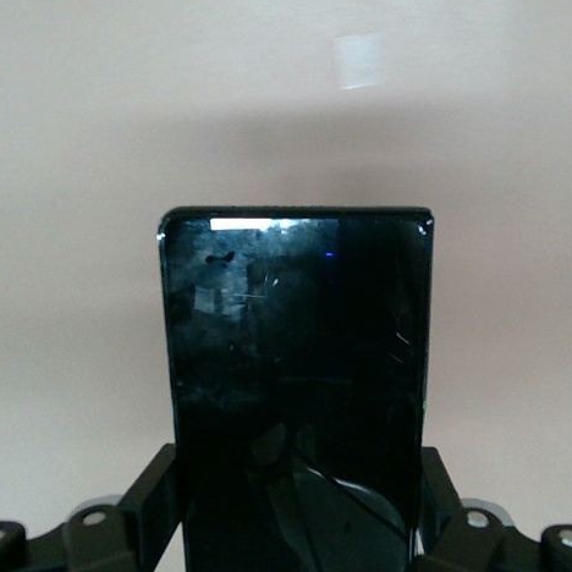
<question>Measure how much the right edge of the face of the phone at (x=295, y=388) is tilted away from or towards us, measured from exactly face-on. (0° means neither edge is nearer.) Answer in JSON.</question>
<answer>{"direction": "towards", "degrees": 6}</answer>
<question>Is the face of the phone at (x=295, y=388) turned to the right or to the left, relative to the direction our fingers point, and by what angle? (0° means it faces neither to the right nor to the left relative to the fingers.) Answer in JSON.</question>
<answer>{"direction": "left", "degrees": 2}</answer>
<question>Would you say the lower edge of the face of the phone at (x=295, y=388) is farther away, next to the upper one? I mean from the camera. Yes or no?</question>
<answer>Yes</answer>
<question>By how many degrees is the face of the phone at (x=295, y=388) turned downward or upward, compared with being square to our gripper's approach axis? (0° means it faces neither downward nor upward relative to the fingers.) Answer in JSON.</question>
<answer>{"direction": "down", "degrees": 7}</answer>
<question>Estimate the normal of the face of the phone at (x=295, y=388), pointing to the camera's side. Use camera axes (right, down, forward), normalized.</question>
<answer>[-0.12, 0.21, -0.97]</answer>
